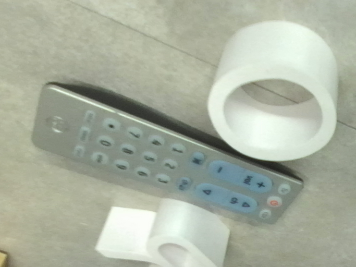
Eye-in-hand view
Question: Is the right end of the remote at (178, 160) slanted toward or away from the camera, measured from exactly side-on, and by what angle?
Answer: away from the camera by 8 degrees

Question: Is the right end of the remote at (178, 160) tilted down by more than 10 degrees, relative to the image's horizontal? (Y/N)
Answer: Y

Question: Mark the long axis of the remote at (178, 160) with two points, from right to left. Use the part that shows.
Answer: (294, 206) and (36, 104)

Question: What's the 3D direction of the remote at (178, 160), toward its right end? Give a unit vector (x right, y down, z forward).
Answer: x=0.92, y=0.37, z=0.11

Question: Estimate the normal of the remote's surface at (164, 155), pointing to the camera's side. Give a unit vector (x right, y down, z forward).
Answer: x=-0.16, y=0.65, z=-0.74

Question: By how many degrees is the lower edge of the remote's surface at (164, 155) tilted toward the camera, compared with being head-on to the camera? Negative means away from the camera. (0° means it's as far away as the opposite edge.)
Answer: -43

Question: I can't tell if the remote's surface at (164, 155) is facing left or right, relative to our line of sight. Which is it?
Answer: left

